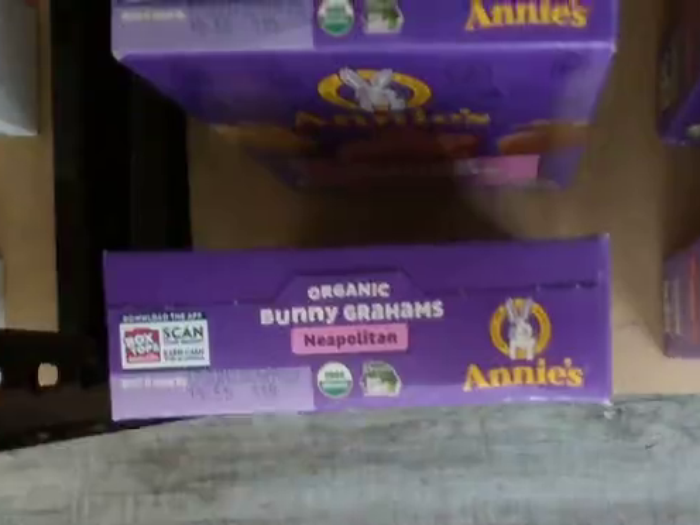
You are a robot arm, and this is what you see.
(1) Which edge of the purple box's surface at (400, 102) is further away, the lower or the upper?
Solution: The lower edge
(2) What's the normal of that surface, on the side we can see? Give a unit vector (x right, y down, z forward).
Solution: x=-0.02, y=0.99, z=-0.14
